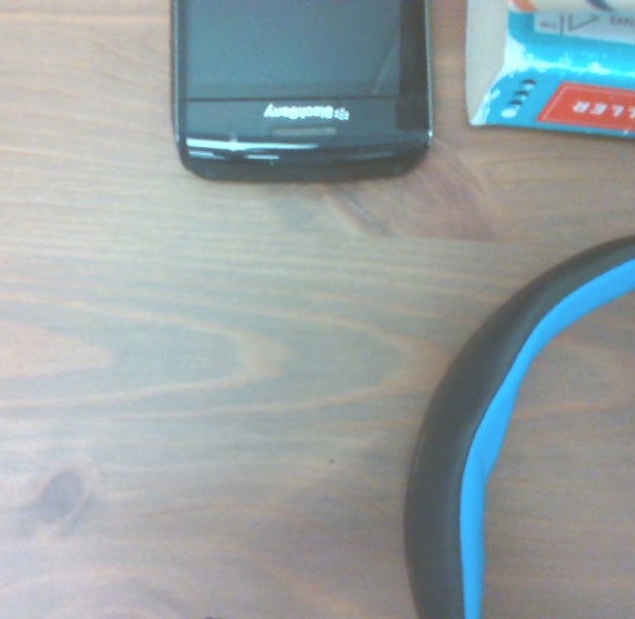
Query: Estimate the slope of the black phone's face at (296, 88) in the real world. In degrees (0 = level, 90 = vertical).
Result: 1 deg
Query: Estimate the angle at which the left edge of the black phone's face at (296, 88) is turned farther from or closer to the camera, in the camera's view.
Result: 4 deg closer
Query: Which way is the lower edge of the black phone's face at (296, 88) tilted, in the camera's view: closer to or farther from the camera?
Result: closer
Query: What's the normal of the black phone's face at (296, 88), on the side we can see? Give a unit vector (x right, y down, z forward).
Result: (0.10, -0.11, -0.99)
